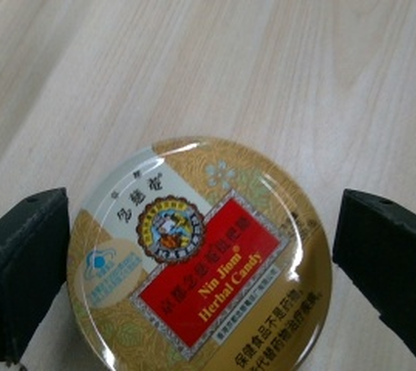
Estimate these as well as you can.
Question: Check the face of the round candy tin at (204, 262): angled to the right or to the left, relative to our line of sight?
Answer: to the right

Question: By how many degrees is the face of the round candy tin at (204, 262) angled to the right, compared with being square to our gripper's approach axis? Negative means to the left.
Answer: 5

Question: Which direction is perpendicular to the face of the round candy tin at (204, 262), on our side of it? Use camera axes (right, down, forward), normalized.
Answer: [0.17, -0.27, -0.95]

